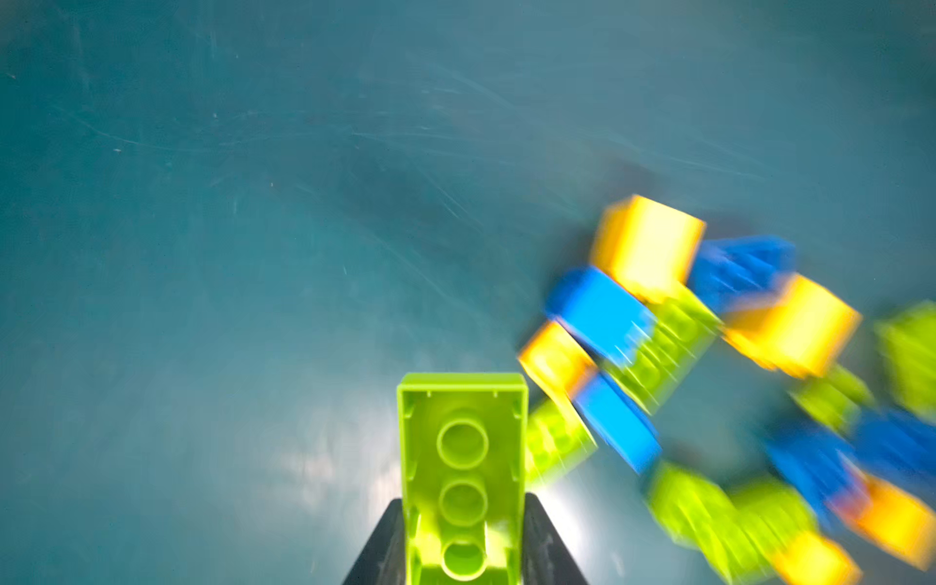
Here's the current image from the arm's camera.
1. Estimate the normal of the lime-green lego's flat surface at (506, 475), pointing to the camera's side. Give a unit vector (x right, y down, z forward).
[0.00, 0.00, -1.00]
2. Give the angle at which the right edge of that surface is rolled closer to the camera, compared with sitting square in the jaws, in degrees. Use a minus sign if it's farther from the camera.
1
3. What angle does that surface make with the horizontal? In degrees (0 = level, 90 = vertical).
7 deg
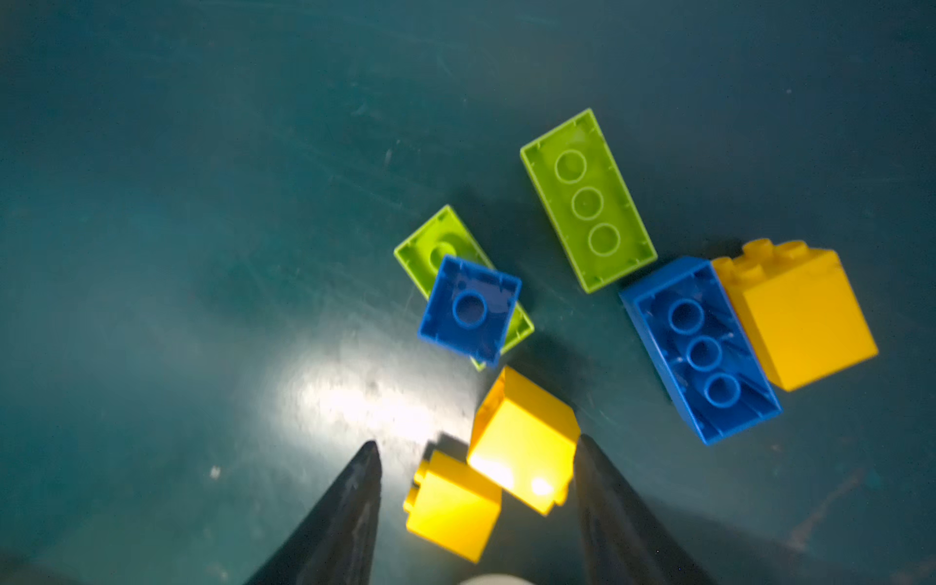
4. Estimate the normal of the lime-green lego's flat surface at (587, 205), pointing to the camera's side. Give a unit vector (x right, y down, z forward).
[-0.20, 0.23, -0.95]
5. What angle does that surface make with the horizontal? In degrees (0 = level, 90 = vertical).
6 deg
